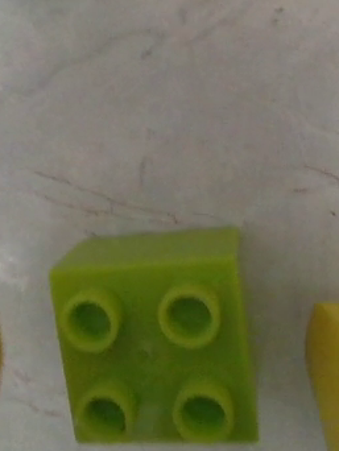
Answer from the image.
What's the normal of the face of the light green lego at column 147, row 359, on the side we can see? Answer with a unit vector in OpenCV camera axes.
[-0.17, 0.23, -0.96]
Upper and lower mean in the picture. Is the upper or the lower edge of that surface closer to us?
the upper edge
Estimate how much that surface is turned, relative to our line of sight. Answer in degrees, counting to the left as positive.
14
